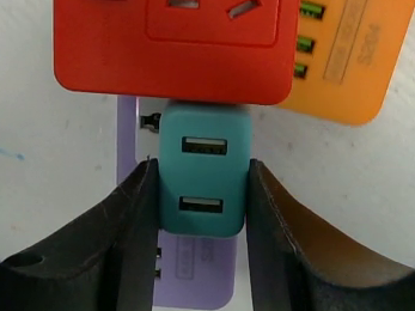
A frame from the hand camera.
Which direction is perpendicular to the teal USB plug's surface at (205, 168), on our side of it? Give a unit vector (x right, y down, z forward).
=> x=-0.06, y=0.26, z=-0.96
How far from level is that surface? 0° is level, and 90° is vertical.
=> 2°.
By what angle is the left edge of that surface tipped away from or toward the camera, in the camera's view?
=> 4° away.
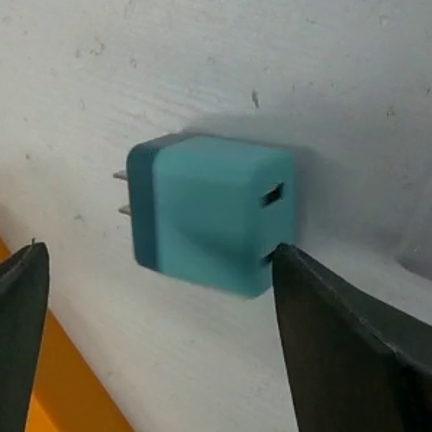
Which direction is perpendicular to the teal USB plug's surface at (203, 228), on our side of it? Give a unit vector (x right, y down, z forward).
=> x=-0.46, y=0.30, z=-0.84
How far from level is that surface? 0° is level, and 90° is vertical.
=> 3°.
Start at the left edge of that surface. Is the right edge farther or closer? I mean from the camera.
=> Closer.
